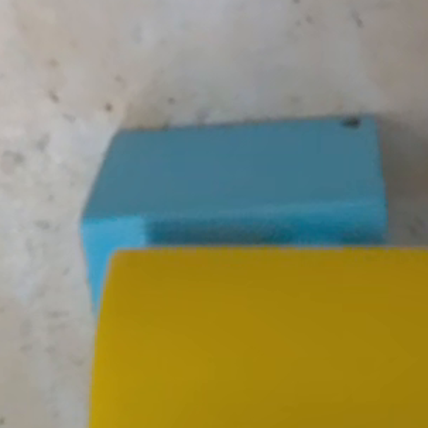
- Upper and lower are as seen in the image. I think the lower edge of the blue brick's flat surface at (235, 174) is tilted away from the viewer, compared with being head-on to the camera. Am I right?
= No
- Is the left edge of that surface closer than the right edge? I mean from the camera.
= No
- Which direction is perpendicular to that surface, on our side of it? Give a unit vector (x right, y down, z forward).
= x=-0.10, y=-0.84, z=-0.53
